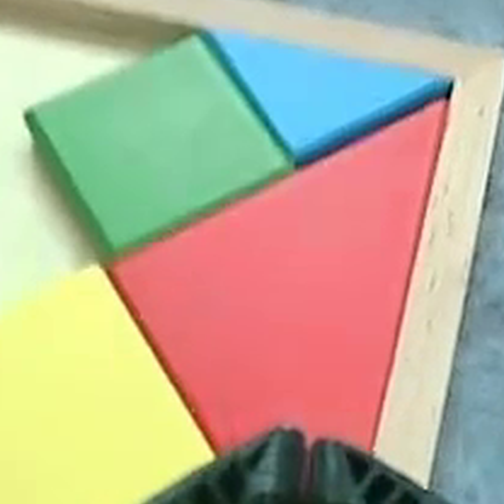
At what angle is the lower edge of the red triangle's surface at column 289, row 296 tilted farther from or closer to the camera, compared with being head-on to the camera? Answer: closer to the camera by 26°
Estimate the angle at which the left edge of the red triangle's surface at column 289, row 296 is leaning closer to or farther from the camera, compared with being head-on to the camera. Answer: 0°
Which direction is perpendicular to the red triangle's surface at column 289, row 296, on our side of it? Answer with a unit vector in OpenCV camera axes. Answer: (-0.02, -0.48, -0.88)
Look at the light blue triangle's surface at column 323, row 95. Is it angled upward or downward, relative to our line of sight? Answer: upward
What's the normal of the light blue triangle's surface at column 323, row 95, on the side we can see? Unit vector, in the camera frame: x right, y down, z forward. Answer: (-0.02, -0.51, -0.86)
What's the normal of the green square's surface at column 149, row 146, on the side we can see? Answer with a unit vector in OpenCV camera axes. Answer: (-0.03, -0.49, -0.87)
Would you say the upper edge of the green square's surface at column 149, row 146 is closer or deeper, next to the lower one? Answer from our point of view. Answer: deeper
